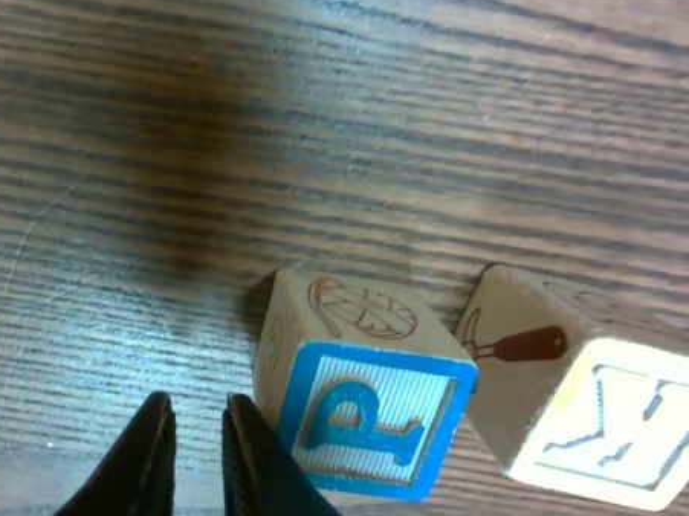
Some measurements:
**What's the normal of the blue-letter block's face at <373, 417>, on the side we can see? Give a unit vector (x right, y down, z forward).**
x=0.28, y=0.30, z=-0.91

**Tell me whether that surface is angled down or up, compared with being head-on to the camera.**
Down

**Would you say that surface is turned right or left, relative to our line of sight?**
Right

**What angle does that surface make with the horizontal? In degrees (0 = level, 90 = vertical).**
4°

